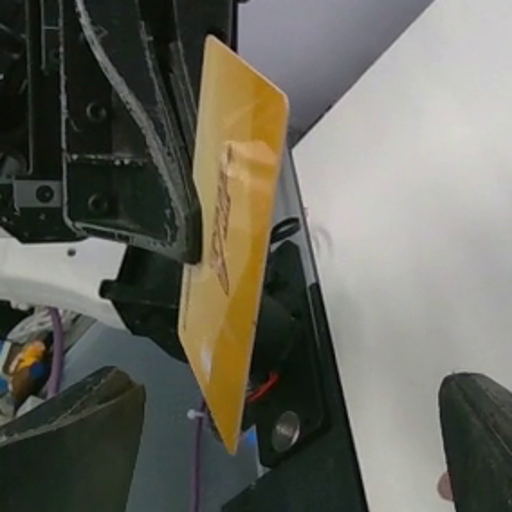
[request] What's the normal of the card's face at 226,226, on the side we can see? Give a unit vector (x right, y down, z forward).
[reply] x=-0.93, y=0.04, z=-0.37
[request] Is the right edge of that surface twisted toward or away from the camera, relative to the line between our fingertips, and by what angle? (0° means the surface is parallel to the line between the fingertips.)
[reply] 65° toward
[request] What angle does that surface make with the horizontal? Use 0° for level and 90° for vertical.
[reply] 30°
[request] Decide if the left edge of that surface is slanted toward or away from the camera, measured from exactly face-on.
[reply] away
